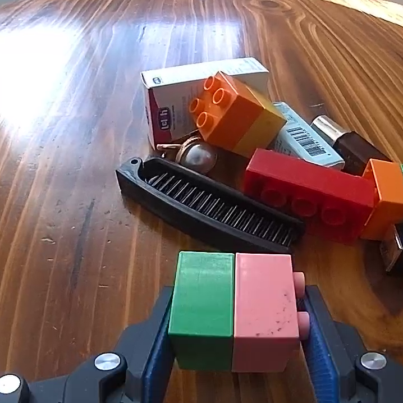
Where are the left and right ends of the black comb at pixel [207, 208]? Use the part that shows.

[118, 167] and [296, 248]

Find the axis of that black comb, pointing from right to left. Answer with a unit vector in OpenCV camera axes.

(-0.85, -0.39, 0.35)

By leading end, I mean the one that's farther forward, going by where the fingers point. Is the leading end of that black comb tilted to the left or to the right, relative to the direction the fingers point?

Left.

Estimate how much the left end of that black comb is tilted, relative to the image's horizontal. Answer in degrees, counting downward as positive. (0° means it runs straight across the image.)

-25

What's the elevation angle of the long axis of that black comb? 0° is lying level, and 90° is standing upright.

0 degrees.

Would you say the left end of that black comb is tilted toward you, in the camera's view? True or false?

False.

